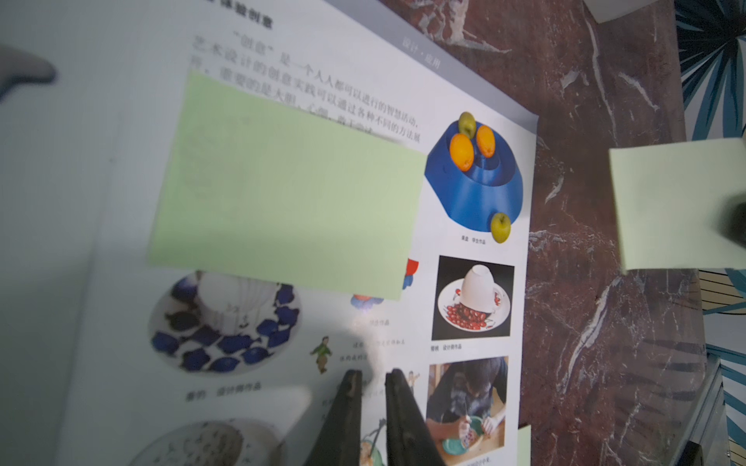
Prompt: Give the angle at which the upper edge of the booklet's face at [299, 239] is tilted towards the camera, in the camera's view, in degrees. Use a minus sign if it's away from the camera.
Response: 0

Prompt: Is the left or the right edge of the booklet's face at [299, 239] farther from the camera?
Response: The right edge.

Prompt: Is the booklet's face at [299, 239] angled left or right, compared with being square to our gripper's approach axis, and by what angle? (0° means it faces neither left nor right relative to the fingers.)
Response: 35 deg right.

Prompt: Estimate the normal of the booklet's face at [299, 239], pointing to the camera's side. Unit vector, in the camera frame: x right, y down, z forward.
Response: (0.53, -0.02, -0.85)

